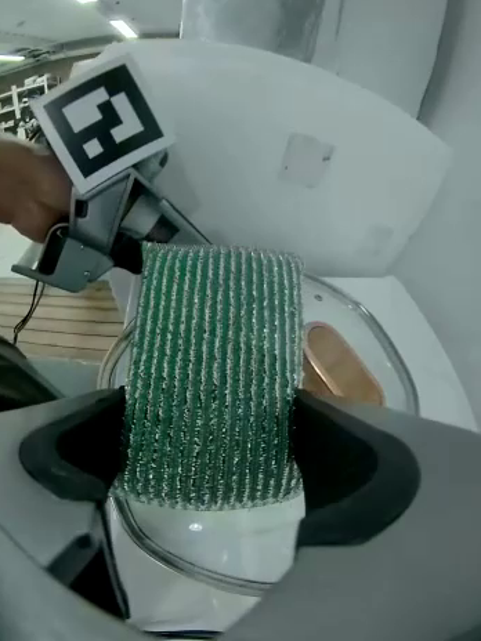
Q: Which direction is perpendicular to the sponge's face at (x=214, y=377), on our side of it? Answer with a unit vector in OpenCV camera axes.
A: [0.16, -0.23, -0.96]
